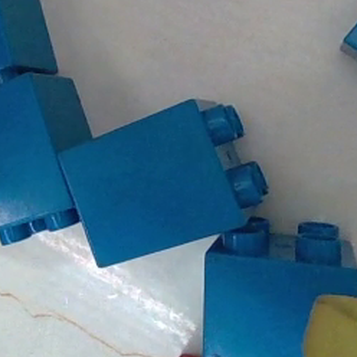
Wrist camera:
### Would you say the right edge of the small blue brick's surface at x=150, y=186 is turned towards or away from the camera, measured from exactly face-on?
towards

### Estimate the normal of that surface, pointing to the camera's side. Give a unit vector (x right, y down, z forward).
[-0.22, 0.10, -0.97]

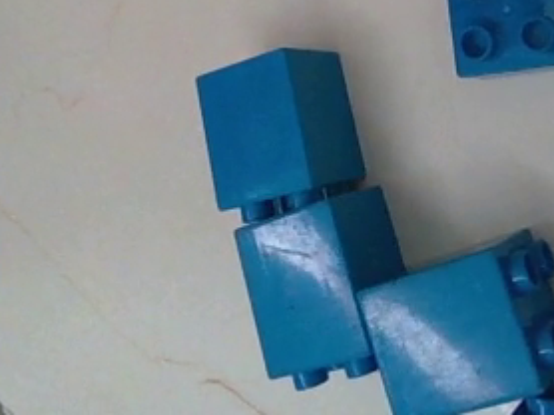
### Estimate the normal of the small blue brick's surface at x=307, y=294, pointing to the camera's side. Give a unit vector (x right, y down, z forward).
[-0.55, 0.12, -0.83]

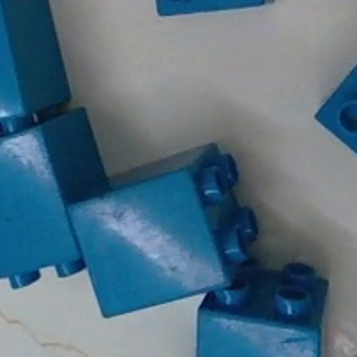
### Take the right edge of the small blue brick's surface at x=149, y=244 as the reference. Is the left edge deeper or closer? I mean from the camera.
deeper

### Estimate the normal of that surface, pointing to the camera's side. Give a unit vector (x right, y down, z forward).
[-0.28, 0.25, -0.93]

